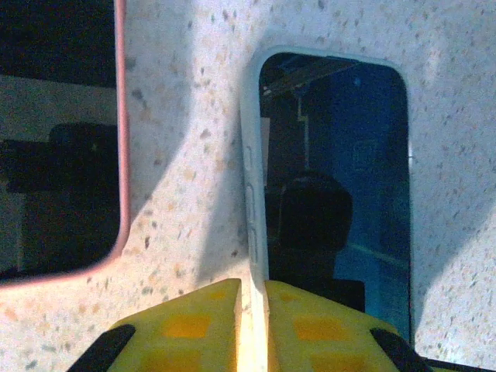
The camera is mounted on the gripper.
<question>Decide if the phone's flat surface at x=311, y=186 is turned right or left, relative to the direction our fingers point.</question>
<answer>Right</answer>
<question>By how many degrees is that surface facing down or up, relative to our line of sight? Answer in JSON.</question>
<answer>{"direction": "down", "degrees": 1}</answer>
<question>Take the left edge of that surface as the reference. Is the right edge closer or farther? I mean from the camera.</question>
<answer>Farther</answer>
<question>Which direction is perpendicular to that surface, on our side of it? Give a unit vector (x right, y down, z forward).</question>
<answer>(0.51, 0.01, -0.86)</answer>
